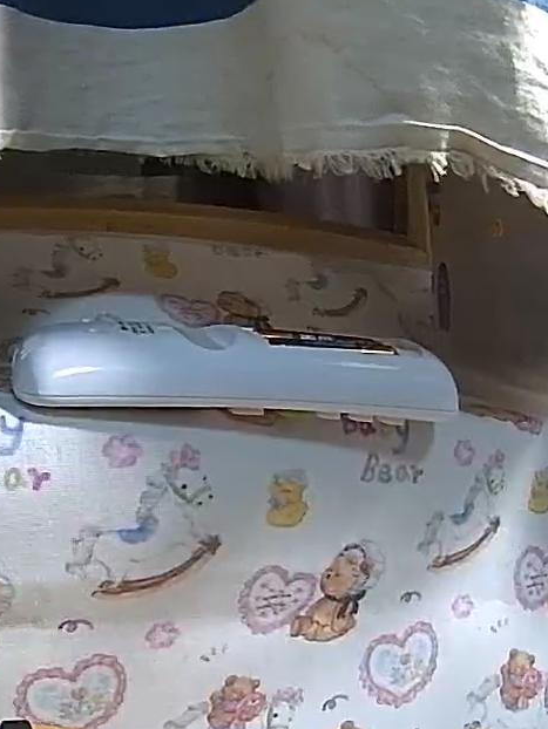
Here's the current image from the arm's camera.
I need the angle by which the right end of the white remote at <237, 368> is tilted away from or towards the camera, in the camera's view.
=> 18 degrees away
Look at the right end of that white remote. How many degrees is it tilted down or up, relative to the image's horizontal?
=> 4 degrees down
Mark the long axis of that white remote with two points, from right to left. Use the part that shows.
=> <458, 392> and <11, 359>
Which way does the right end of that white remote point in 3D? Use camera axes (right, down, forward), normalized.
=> x=0.95, y=0.05, z=0.32
